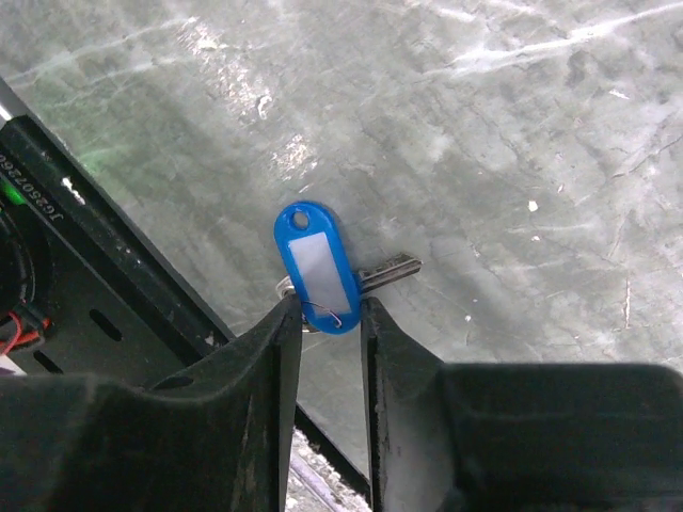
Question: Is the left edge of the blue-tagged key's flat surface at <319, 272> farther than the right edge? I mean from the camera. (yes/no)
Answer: yes

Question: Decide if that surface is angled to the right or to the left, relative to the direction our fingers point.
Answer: to the left

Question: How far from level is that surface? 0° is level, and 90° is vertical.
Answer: 1 degree

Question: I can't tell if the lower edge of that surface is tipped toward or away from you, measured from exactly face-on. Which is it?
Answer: away from me

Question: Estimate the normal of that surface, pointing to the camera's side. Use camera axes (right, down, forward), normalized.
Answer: x=-0.18, y=0.40, z=-0.90

